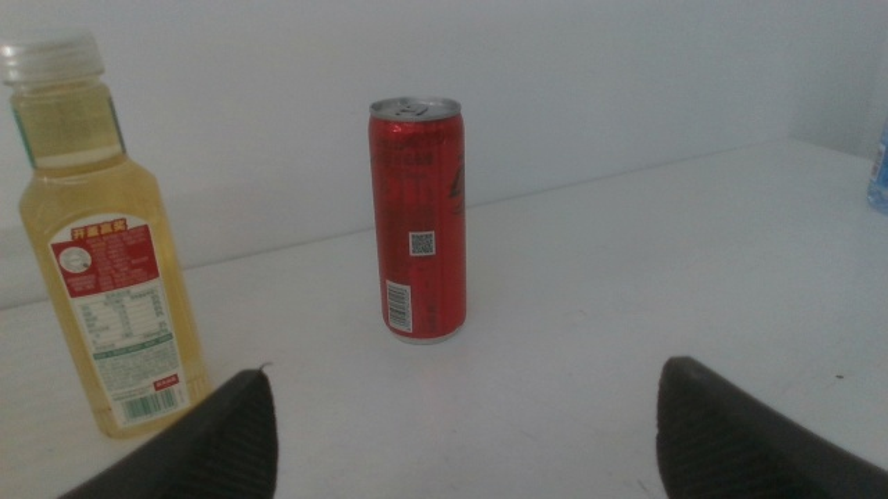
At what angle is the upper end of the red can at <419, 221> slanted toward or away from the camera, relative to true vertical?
0°

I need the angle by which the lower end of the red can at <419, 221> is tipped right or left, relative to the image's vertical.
1° right

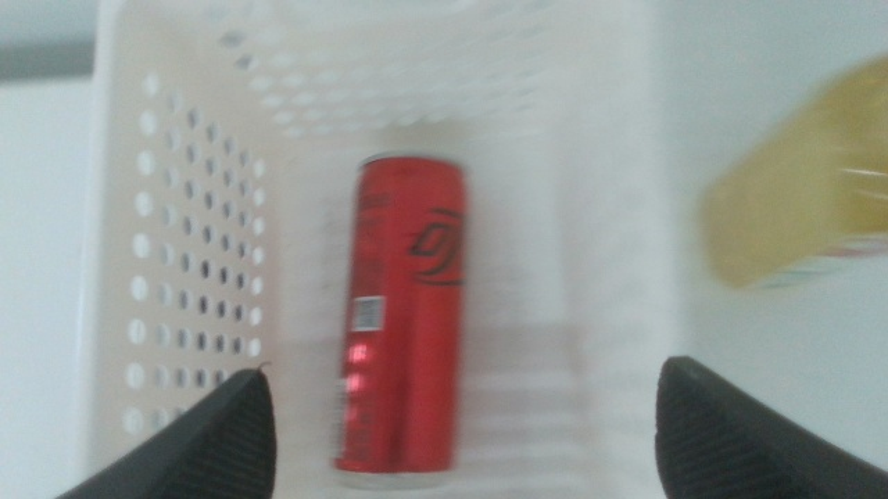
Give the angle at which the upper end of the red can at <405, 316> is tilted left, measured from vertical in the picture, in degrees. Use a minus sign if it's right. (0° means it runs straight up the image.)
-5

